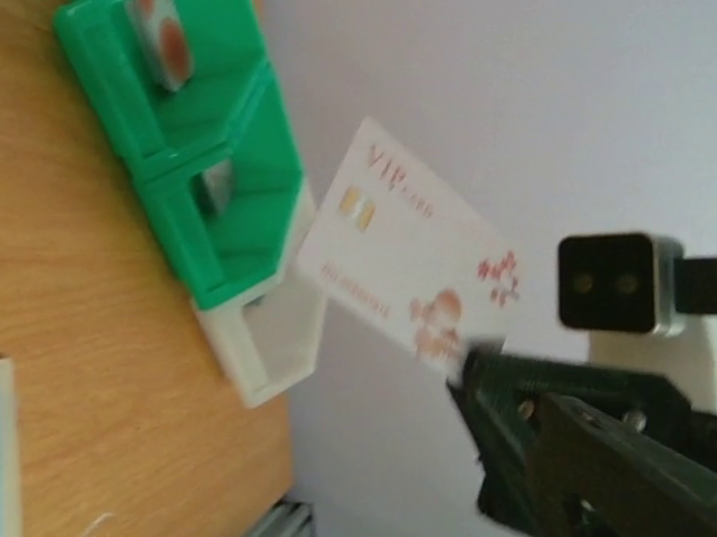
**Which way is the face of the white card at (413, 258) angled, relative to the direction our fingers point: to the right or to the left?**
to the right

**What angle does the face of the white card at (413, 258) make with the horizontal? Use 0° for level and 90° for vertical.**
40 deg

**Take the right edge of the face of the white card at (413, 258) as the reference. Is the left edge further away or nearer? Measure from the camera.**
nearer

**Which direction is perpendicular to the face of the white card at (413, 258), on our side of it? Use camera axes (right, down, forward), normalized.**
[0.62, -0.03, -0.78]

